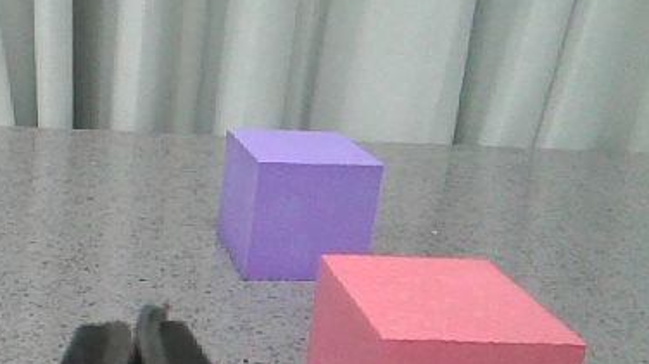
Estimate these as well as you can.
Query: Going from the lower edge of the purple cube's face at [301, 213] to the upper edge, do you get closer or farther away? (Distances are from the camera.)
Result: Closer.
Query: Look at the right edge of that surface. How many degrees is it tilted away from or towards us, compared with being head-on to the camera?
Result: Away from us by 19 deg.
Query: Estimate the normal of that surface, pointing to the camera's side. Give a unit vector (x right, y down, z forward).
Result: x=0.34, y=0.31, z=-0.89
